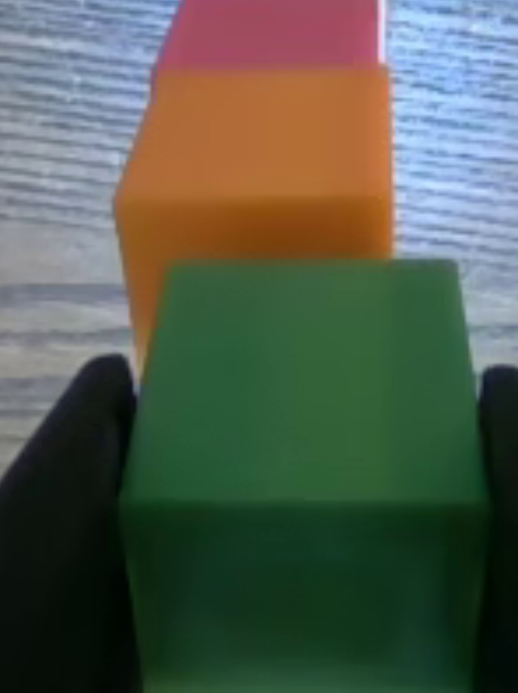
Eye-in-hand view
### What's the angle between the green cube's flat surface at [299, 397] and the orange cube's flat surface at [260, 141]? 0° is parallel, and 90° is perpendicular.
5°

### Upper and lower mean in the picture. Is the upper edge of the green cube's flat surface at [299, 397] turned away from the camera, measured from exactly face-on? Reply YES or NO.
YES

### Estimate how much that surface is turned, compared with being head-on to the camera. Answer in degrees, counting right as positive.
-2

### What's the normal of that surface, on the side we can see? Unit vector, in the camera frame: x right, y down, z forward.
x=-0.05, y=-0.63, z=-0.78

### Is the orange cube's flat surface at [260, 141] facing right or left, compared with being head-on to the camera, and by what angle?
left by 1°

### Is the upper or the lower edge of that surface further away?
the upper edge

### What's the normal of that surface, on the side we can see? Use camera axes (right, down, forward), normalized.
x=-0.01, y=-0.69, z=-0.72

